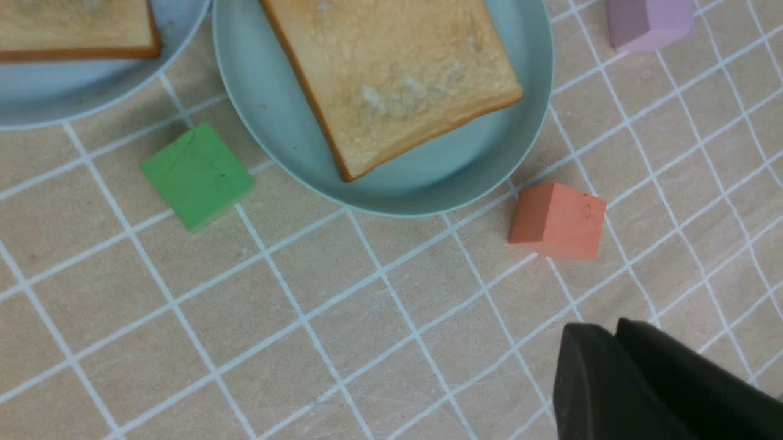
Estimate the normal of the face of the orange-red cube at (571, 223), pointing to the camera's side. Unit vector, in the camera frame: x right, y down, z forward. [0.31, -0.07, -0.95]
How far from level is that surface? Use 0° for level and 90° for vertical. 1°
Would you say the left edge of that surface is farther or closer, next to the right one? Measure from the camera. Closer
